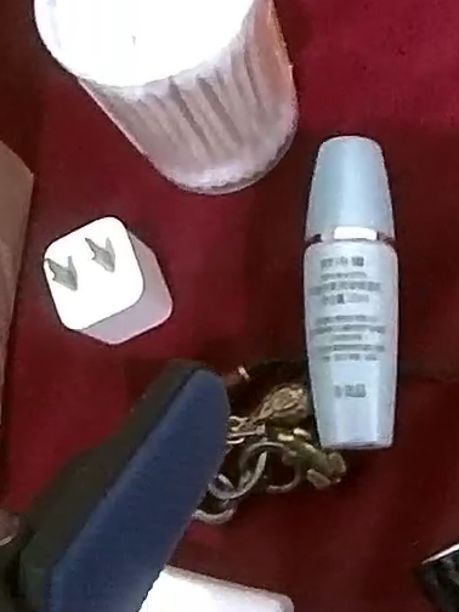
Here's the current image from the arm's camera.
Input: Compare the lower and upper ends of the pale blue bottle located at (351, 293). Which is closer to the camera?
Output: lower
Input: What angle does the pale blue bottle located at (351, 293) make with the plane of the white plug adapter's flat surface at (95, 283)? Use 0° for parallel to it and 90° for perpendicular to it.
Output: 10°
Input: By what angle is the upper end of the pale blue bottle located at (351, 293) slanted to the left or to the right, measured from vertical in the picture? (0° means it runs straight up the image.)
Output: 1° left
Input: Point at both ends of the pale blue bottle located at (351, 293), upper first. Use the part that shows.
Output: (350, 135) and (358, 450)
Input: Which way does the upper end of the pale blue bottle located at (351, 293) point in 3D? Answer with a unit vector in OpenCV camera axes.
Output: (0.04, -0.97, 0.24)
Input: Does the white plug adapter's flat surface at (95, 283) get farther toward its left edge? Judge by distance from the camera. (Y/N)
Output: Y
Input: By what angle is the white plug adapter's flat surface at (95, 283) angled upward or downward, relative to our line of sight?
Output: 6° up
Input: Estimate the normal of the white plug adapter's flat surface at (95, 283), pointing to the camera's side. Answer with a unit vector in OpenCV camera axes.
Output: (-0.17, -0.07, -0.98)
